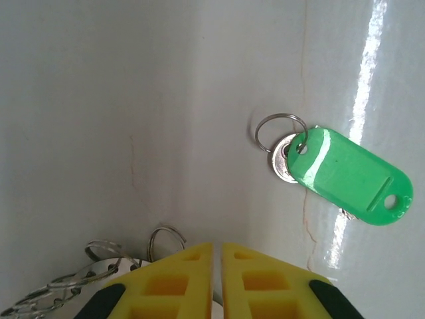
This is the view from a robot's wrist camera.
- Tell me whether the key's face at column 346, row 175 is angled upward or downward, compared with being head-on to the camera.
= Down
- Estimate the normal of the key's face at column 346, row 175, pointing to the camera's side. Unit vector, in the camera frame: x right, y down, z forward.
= x=-0.03, y=0.13, z=-0.99
